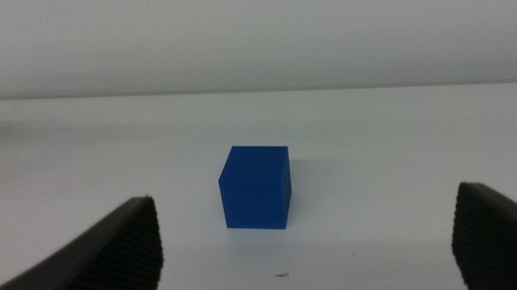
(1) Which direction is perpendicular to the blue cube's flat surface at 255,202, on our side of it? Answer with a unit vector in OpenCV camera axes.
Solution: (-0.17, 0.57, -0.81)
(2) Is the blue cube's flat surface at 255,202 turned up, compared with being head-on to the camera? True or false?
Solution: False
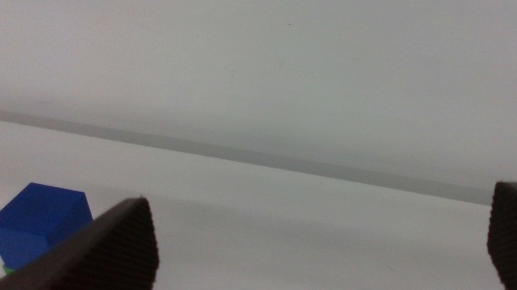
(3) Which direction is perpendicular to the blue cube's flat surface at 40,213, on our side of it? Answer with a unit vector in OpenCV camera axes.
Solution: (0.06, -0.71, -0.70)
